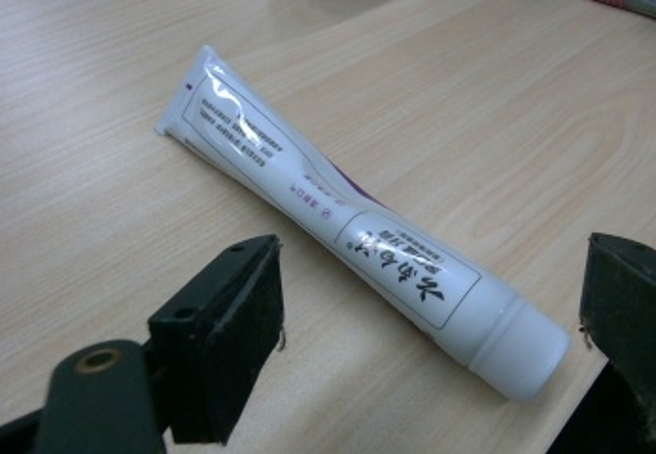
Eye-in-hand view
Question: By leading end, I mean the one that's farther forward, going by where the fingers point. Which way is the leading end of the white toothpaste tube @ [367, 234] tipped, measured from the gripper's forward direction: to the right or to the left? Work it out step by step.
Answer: Ends: left [175, 81]; right [548, 378]
Axis, right to left (right, down, forward): x=-0.67, y=-0.56, z=0.49
Fingers: x=0.17, y=-0.30, z=0.94
Result: to the left

